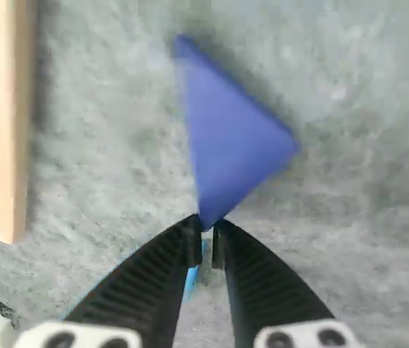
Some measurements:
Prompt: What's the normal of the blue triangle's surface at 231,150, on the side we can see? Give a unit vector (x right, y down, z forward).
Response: x=-0.22, y=0.52, z=-0.82

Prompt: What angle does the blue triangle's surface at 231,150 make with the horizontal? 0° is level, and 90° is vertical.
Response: 4°.

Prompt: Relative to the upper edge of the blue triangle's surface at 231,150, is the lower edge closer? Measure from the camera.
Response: No.

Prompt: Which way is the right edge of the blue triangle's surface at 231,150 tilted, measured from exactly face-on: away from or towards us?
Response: Towards.

